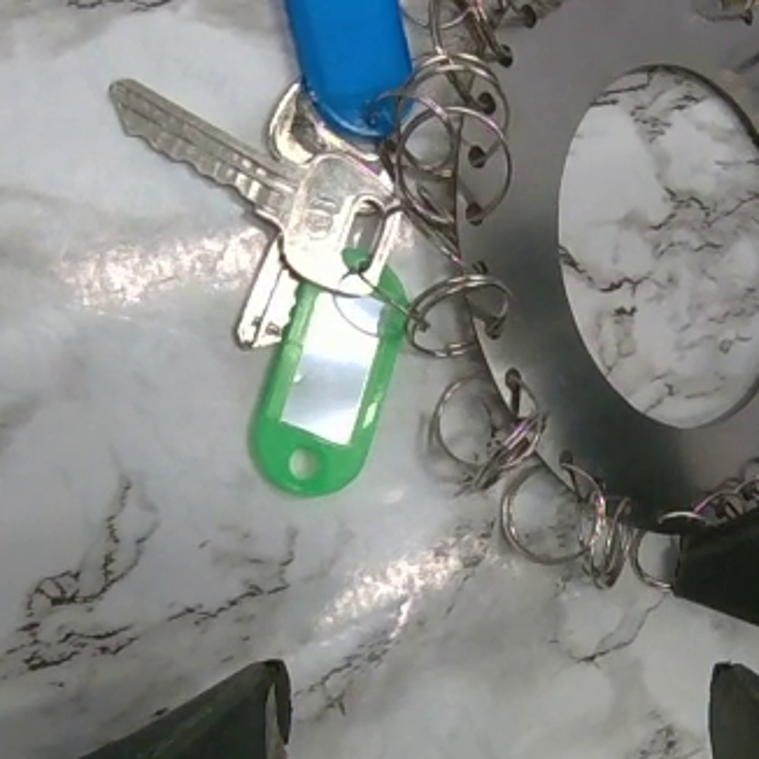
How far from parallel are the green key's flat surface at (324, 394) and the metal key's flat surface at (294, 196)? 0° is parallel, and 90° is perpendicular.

5°.

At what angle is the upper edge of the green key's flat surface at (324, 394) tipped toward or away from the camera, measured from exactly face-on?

Away from the camera by 2°.

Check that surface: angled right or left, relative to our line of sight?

Right.

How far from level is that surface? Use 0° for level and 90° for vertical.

3°.

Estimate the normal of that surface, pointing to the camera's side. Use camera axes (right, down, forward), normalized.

[0.41, -0.04, -0.91]

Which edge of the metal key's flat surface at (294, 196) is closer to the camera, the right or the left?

The left edge.

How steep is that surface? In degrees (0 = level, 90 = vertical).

4°.

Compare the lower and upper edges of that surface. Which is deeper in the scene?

The upper edge.

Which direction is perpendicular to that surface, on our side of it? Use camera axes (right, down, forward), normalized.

[0.45, -0.12, -0.89]

